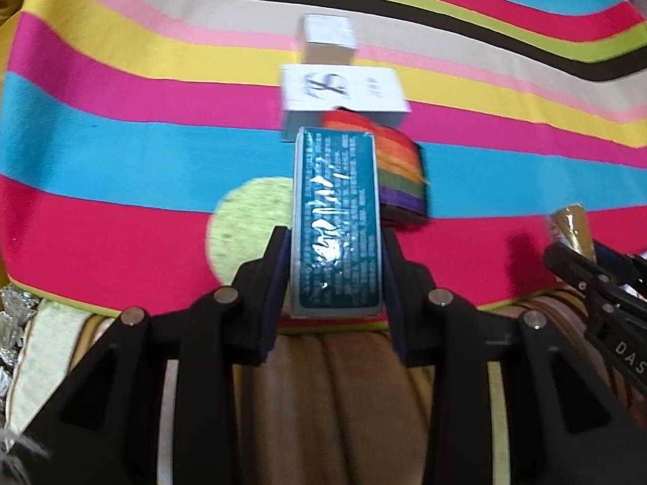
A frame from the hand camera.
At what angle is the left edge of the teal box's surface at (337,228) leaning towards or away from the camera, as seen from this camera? towards by 2°
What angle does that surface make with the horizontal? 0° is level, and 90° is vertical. 13°
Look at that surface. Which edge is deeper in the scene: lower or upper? upper
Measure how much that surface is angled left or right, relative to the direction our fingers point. right by 1°
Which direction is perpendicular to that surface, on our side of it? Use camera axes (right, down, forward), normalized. x=0.00, y=-0.16, z=-0.99
